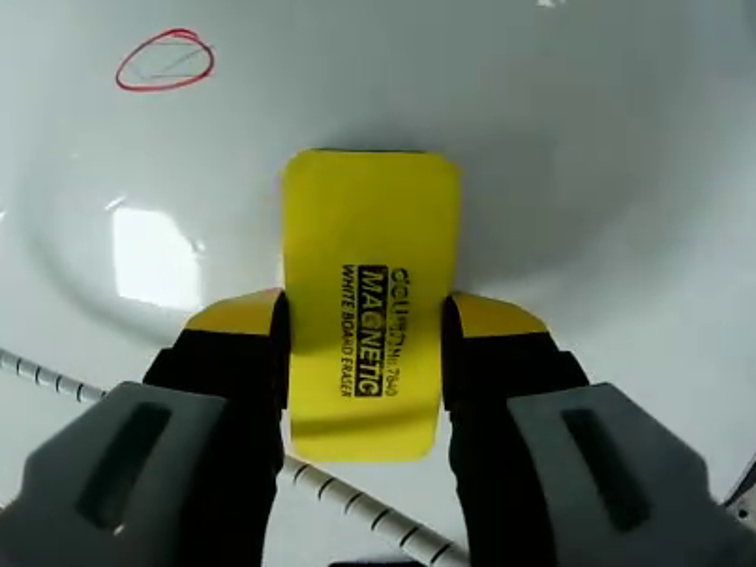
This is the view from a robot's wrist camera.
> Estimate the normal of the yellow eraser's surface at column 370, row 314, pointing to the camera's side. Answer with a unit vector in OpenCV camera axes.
(0.10, 0.32, -0.94)
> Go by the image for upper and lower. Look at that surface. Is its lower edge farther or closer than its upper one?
farther
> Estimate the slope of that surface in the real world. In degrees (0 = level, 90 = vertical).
3°
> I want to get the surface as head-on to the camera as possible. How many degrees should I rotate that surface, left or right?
turn it 5° left
